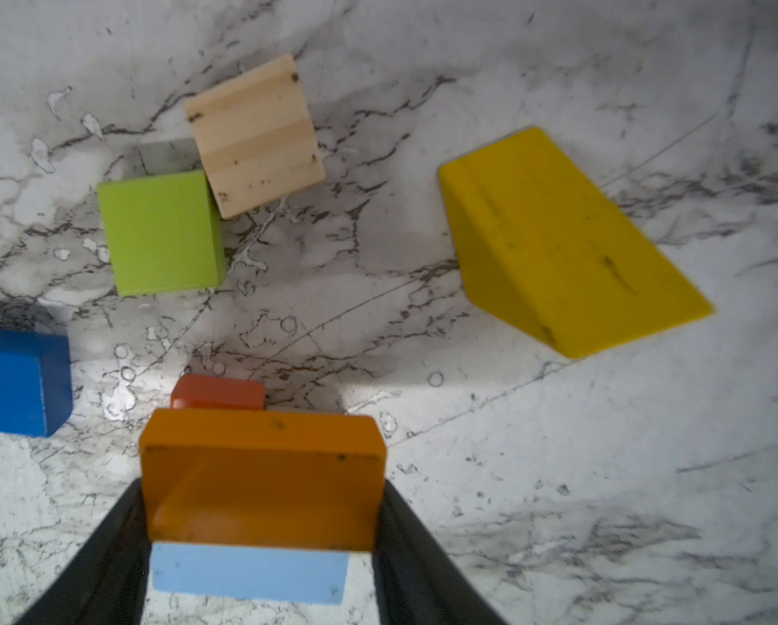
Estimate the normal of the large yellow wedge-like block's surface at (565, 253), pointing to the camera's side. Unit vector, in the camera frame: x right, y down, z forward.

x=0.00, y=-0.41, z=-0.91

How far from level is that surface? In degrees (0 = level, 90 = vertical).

45 deg

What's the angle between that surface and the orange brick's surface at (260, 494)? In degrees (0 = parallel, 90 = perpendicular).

43 deg

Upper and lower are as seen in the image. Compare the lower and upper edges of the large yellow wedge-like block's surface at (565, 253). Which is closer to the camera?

lower

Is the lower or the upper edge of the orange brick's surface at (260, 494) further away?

lower

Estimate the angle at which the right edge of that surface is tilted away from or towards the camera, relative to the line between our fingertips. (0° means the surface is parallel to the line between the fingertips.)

3 deg towards

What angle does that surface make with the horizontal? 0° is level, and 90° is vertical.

2 deg

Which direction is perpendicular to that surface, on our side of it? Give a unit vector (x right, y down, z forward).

x=0.29, y=0.26, z=-0.92

